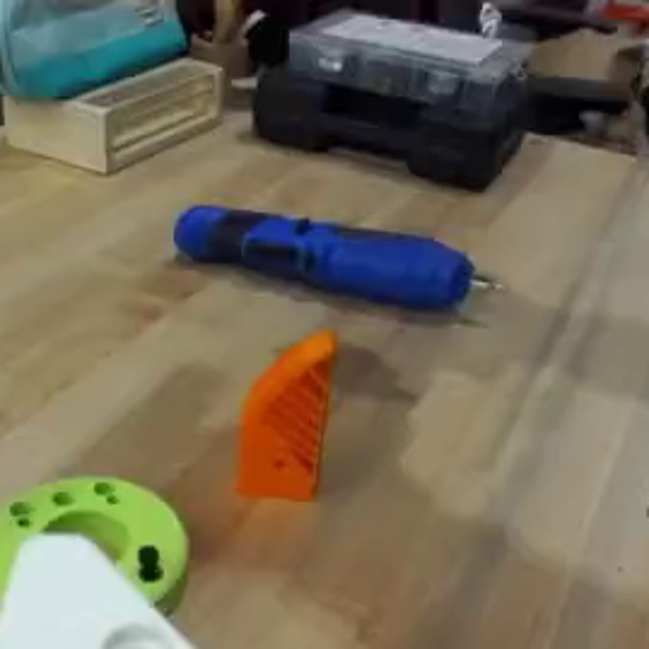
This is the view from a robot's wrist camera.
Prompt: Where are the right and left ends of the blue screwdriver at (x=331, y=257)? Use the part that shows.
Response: (x=489, y=292) and (x=176, y=222)

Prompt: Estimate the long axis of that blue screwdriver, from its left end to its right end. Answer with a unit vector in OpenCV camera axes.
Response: [0.95, 0.24, -0.21]

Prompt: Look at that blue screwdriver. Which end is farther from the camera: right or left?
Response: Left.

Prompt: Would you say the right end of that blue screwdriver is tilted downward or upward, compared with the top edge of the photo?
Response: Down.

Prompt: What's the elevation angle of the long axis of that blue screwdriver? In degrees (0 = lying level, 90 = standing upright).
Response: 1°.

